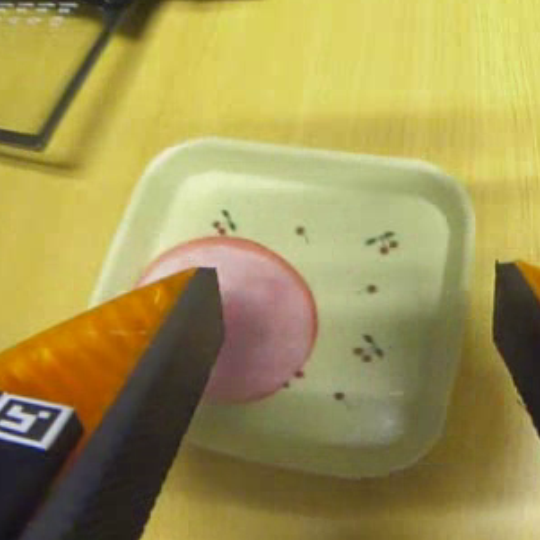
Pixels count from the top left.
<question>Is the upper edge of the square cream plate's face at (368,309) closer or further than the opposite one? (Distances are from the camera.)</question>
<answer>further</answer>
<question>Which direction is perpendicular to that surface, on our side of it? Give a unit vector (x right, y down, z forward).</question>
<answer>[-0.27, -0.26, -0.93]</answer>
